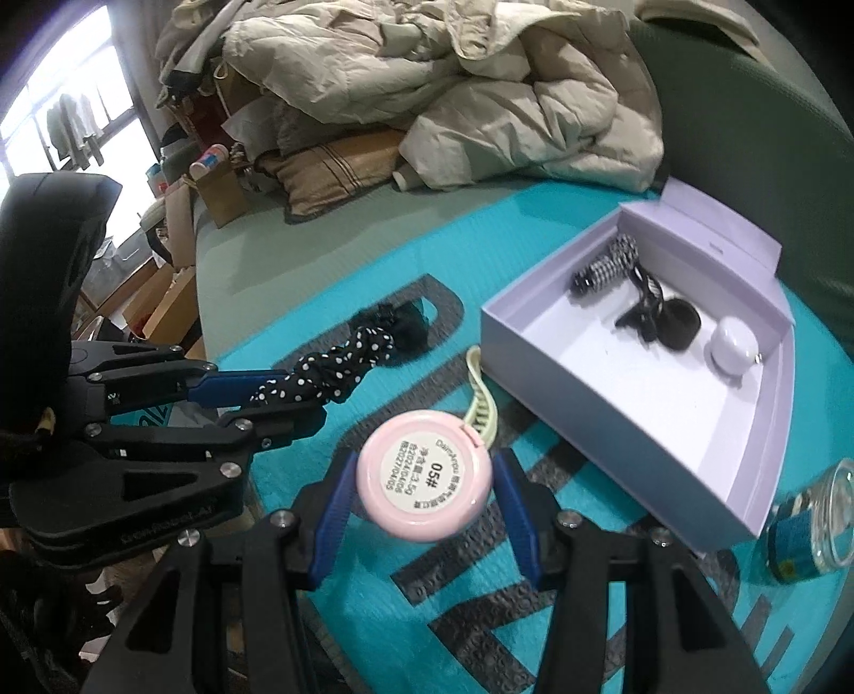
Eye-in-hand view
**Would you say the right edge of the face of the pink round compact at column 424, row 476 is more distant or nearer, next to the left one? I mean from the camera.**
nearer

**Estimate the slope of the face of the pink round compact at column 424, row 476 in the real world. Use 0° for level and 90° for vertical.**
5°

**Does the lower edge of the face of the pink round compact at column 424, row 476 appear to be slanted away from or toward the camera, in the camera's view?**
toward

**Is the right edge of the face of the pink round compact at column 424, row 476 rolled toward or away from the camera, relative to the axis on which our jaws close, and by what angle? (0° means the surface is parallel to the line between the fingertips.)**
toward by 9°

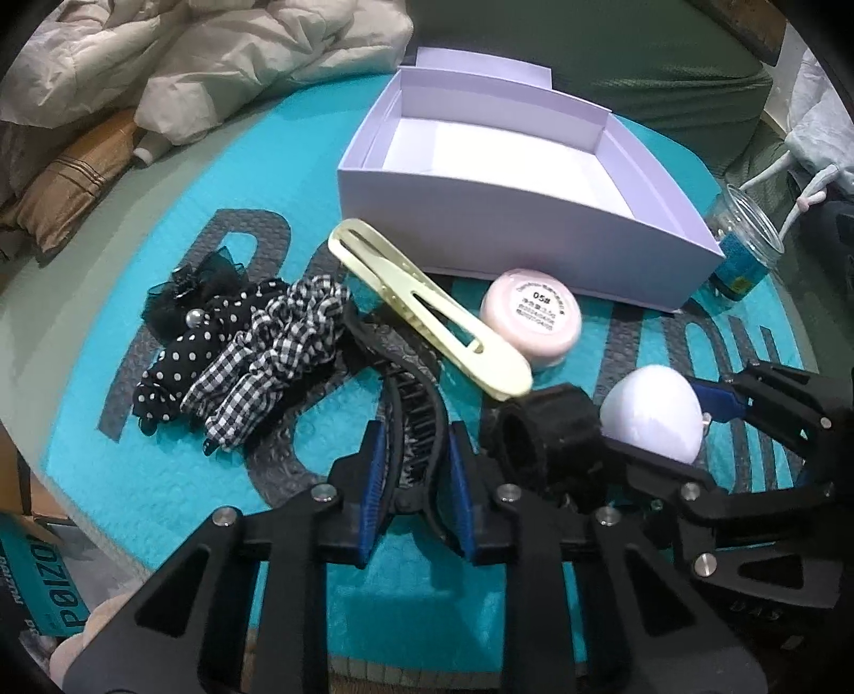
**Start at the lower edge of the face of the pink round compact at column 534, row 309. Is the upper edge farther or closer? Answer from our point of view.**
farther

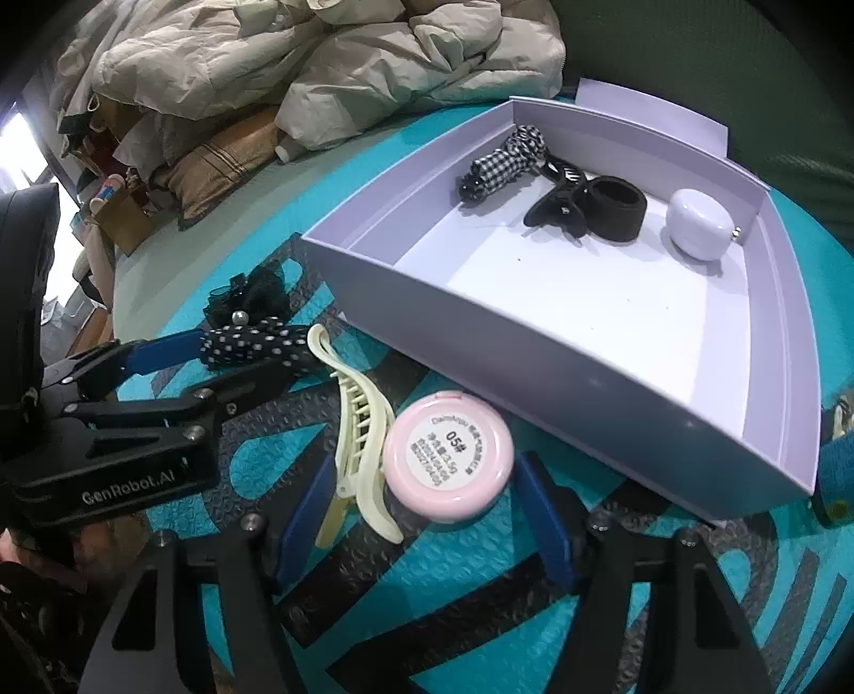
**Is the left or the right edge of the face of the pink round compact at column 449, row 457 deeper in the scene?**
left

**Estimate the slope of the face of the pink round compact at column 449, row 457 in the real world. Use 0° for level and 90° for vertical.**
2°

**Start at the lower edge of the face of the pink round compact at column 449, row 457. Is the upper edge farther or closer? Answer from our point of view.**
farther

